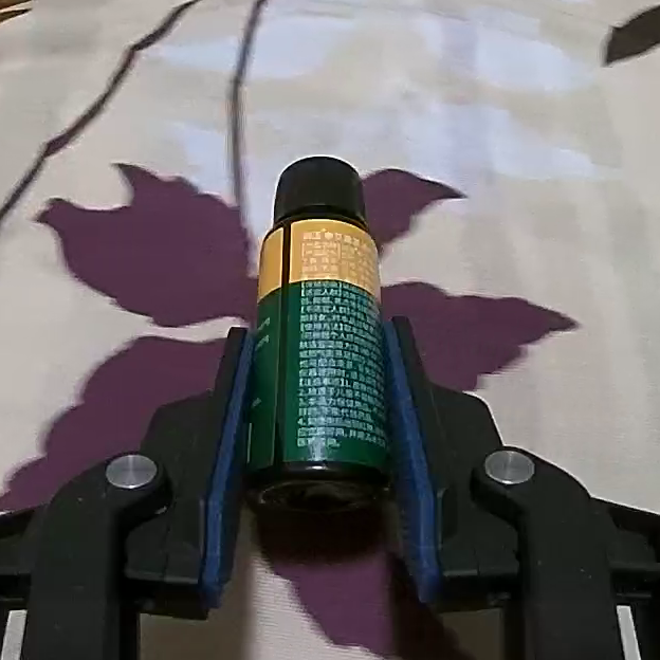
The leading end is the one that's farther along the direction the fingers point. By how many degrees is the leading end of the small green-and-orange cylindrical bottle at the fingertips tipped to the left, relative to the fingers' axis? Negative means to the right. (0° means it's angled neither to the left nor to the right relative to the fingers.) 1
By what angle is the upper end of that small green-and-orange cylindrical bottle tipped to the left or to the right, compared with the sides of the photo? 1 deg left
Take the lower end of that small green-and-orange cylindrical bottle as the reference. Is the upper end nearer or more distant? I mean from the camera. More distant
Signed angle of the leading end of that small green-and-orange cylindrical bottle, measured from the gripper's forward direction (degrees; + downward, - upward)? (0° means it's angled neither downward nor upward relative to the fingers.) -30
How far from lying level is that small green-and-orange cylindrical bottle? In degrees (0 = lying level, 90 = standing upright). 3 deg
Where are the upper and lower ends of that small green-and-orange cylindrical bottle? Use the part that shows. 316,157 and 323,510
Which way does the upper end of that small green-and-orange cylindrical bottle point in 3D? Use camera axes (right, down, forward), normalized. x=-0.03, y=-0.85, z=0.53
